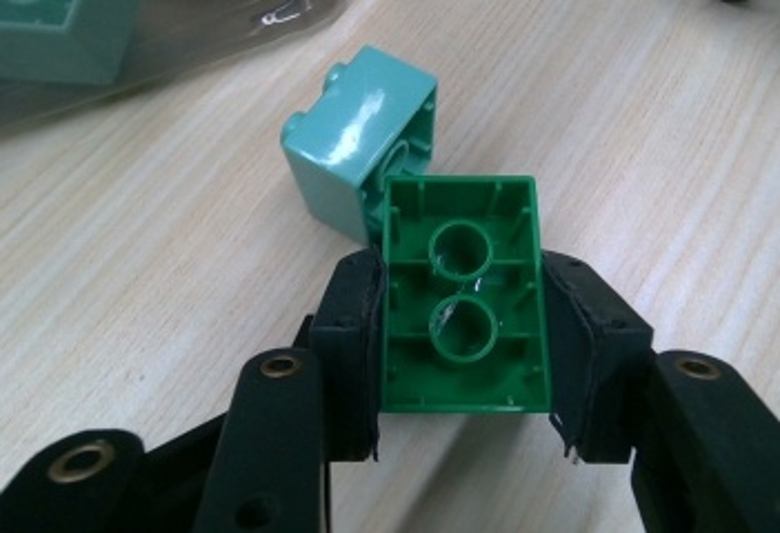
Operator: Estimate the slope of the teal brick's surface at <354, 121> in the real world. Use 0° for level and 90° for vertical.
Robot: 2°.
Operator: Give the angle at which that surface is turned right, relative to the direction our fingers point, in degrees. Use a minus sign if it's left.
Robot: 2
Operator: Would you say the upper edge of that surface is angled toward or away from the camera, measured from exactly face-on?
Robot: Away.
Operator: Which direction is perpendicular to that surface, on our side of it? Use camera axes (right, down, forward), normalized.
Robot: [-0.03, -0.33, -0.94]
